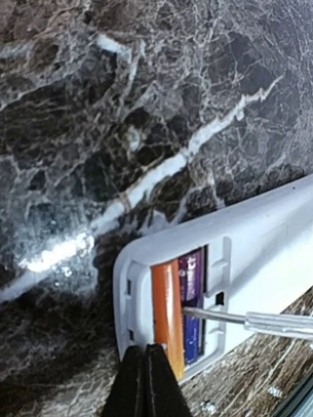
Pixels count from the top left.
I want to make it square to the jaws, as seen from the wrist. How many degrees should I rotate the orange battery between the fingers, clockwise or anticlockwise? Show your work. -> Ends: upper (161, 261); lower (178, 379)
Axis, lower to upper (right, down, forward): x=-0.14, y=-0.96, z=-0.26
Fingers: x=-0.04, y=-0.50, z=0.87
Result: Turn it 8° clockwise.
